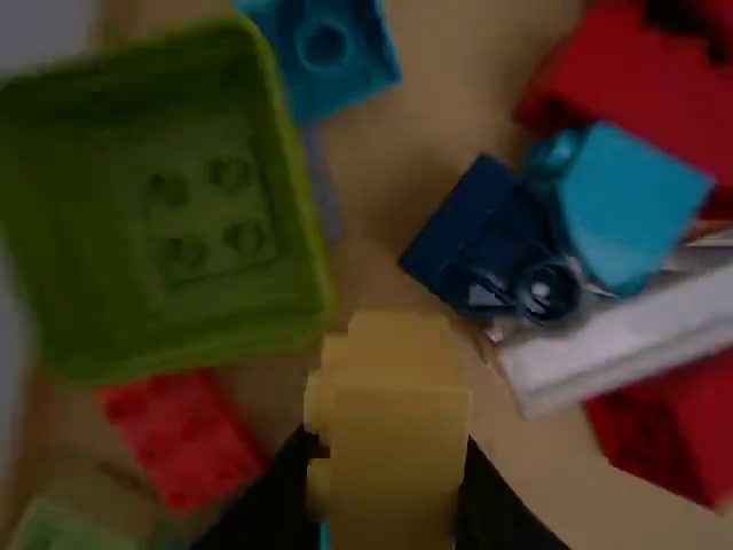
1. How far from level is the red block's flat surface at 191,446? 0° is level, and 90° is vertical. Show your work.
Normal (right, down, forward): [-0.07, 0.09, -0.99]
Up: [-0.06, 0.13, -0.99]
Result: 2°.
